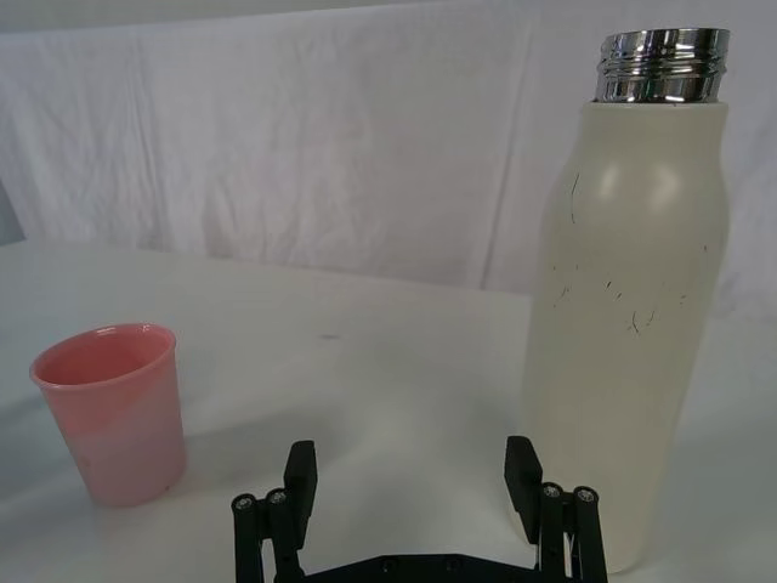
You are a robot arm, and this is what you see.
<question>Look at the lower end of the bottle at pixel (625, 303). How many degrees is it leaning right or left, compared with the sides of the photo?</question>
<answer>Left by 7°</answer>
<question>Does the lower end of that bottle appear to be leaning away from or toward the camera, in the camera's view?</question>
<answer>Away from the camera</answer>
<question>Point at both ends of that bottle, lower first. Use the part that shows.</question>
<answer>(589, 564) and (659, 28)</answer>
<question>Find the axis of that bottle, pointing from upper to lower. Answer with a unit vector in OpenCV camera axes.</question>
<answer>(0.04, 0.95, 0.32)</answer>
